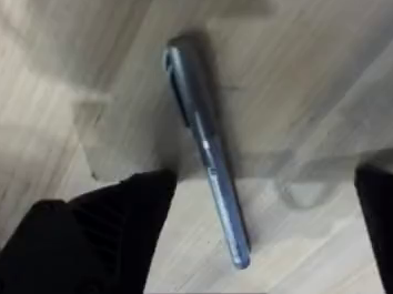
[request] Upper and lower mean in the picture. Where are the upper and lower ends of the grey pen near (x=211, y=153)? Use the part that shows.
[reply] (x=176, y=37) and (x=246, y=267)
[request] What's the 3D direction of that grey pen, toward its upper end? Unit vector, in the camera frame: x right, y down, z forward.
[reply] x=-0.26, y=-0.80, z=-0.55
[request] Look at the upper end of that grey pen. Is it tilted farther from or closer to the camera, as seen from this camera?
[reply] Closer to the camera
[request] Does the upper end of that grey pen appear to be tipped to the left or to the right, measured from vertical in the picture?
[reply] To the left
